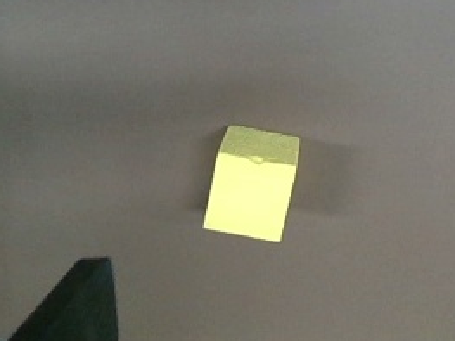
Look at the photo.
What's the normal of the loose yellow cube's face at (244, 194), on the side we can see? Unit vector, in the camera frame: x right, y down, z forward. [-0.12, 0.39, -0.91]
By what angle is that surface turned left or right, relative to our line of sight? 6 degrees left.
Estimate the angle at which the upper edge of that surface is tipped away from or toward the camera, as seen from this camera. 25 degrees toward.
